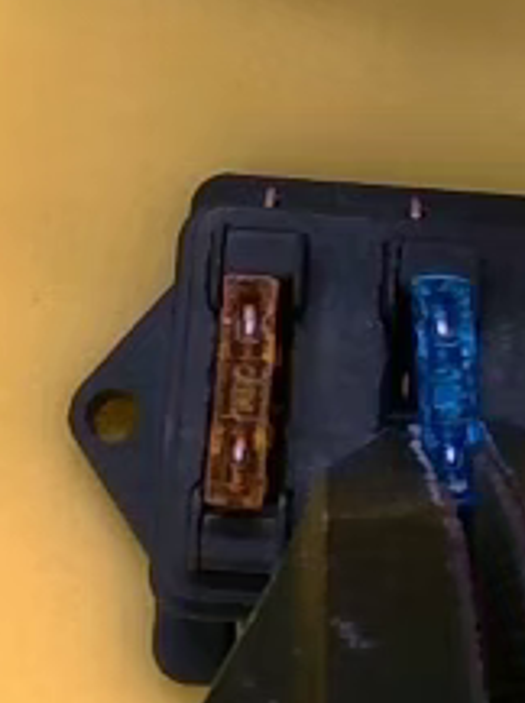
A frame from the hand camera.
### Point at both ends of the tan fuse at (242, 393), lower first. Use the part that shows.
(234, 511) and (251, 275)

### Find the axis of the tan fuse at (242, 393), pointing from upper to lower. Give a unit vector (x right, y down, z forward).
(-0.07, 0.98, -0.18)

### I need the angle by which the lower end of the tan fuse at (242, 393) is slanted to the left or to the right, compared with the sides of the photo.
Left by 4°.

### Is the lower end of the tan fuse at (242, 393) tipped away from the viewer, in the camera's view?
No.

